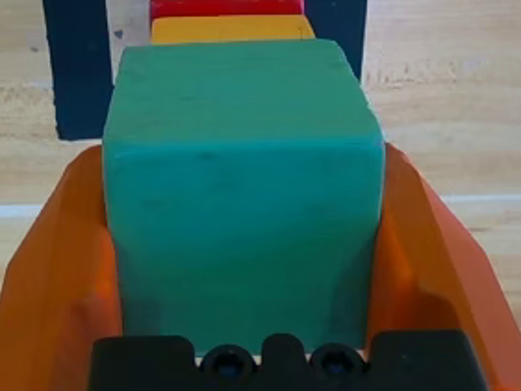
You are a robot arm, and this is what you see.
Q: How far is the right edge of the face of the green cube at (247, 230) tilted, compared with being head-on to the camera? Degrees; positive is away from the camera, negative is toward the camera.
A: 4
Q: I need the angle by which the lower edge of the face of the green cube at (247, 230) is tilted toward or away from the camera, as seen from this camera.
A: 36 deg away from the camera
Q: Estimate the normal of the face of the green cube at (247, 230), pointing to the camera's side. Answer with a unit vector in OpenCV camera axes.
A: [0.07, 0.55, -0.83]
